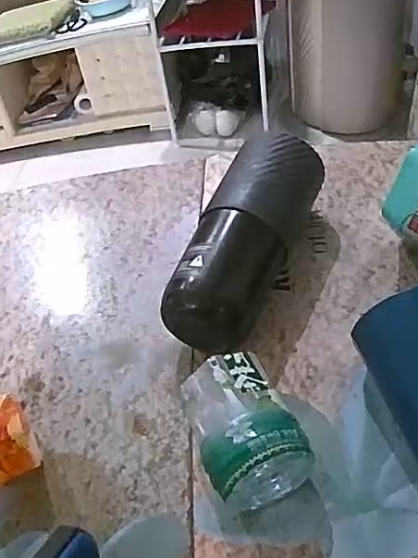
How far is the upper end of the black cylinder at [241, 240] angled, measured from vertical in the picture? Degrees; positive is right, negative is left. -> 28
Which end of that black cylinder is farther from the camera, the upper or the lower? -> the upper end
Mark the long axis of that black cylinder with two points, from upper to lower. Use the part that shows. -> [299, 138] and [188, 344]
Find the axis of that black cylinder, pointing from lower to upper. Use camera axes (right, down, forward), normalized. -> (0.42, -0.79, 0.44)
